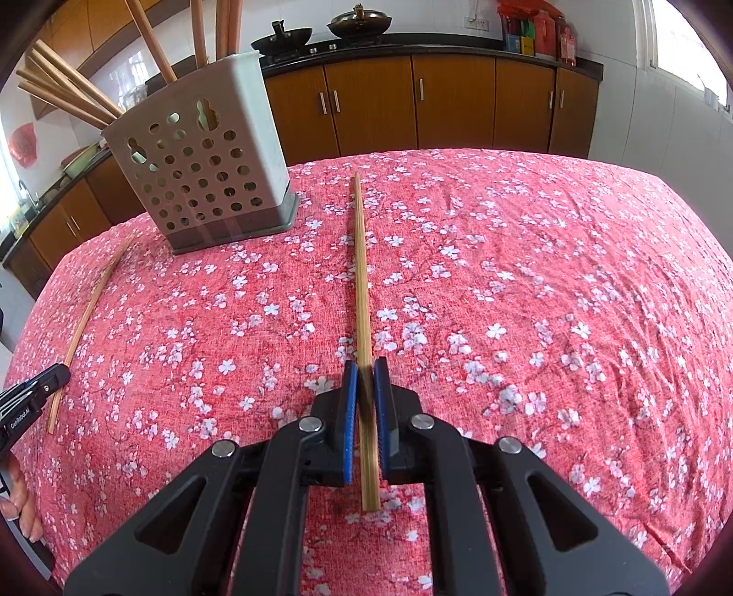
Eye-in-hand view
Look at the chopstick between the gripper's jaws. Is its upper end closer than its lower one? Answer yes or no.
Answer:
no
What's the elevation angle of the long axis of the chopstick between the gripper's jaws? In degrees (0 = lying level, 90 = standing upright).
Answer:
1 degree
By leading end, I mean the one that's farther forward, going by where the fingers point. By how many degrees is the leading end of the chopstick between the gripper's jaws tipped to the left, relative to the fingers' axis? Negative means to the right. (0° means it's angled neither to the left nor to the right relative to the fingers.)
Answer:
3
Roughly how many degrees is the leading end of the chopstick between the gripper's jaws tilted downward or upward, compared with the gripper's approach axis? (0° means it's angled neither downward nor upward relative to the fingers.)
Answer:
up by 36 degrees
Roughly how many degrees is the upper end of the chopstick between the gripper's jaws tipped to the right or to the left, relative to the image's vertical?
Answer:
left by 2 degrees
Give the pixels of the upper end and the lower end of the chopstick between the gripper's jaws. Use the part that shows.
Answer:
(357, 171) and (372, 511)
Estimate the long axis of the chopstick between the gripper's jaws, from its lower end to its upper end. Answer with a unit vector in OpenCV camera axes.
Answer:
x=-0.04, y=-0.77, z=0.64
